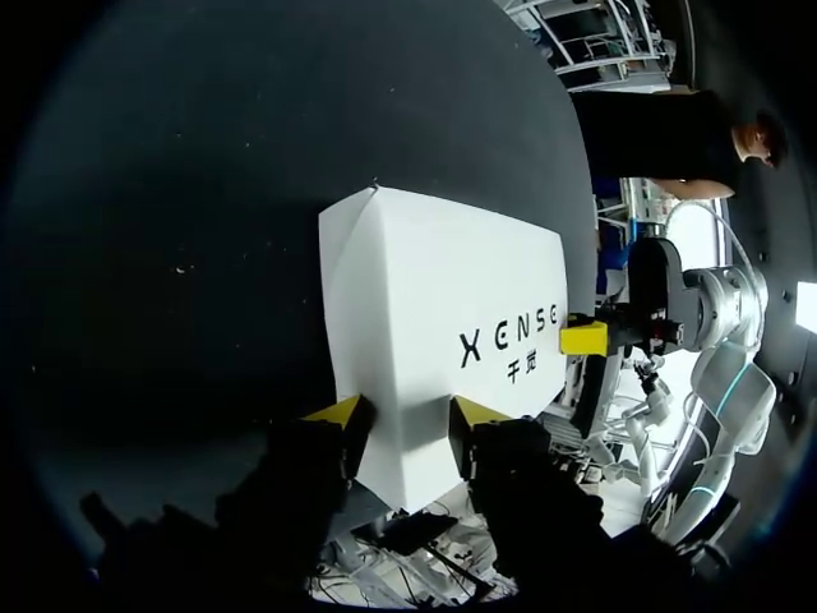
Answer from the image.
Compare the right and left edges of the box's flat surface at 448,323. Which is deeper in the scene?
Right
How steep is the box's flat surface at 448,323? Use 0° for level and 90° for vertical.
4°
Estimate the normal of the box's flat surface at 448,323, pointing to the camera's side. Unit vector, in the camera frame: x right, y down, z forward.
[0.65, 0.02, -0.76]
